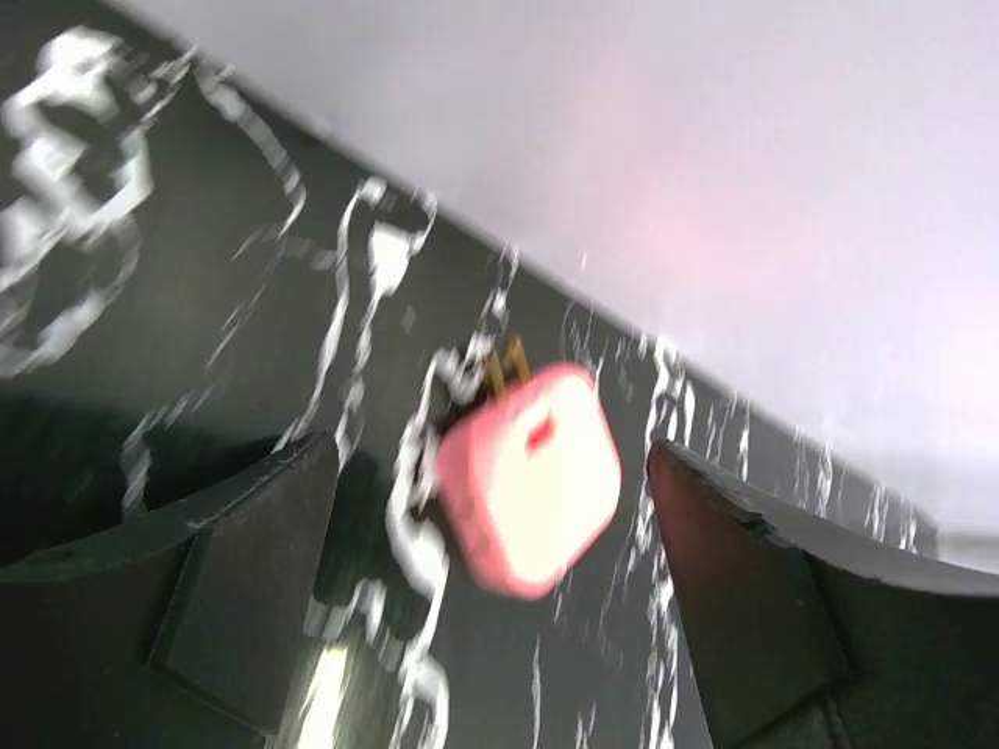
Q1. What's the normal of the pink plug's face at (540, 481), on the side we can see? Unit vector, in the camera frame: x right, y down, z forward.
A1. [0.67, -0.16, -0.72]

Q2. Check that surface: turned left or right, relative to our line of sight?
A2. Right.

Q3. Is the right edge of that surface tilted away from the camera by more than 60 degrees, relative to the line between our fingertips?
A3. No.

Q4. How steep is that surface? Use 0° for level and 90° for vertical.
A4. 4 degrees.

